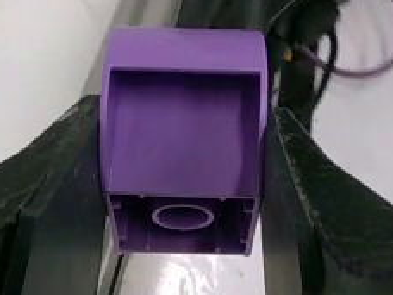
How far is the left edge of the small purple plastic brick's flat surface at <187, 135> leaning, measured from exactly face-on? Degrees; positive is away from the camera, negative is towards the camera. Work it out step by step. Normal (right, down, forward): [0.00, -0.07, -1.00]
Result: 1
